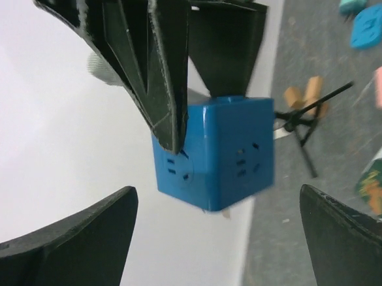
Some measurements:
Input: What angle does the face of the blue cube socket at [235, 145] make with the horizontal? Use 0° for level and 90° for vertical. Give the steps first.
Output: Normal (right, down, forward): x=0.55, y=0.06, z=-0.83
Up: x=-0.94, y=-0.17, z=-0.28
Result: 73 deg.
